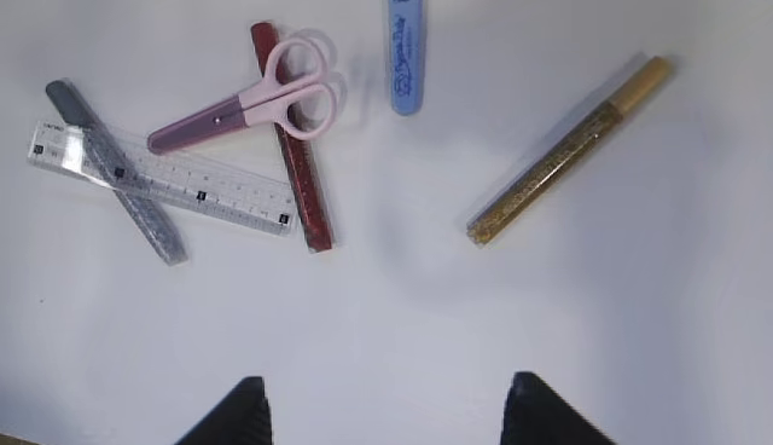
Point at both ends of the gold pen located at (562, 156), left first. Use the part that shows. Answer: (471, 239) and (668, 61)
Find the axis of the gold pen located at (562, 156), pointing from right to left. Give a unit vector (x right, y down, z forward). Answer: x=-0.72, y=0.68, z=0.15
